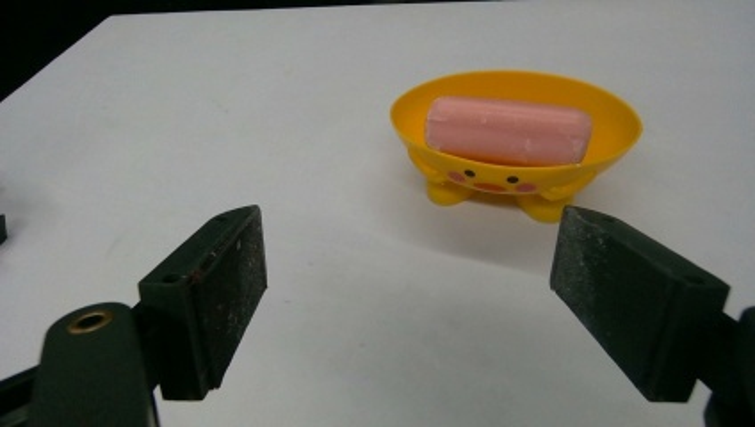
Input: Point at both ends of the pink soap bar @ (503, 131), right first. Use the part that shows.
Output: (589, 141) and (426, 123)
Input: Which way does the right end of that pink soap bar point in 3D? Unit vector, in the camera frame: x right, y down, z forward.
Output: x=0.93, y=0.18, z=-0.33
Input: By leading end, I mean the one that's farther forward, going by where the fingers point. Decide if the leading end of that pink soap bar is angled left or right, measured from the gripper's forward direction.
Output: left
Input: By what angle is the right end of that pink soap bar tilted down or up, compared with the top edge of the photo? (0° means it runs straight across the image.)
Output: 6 degrees down
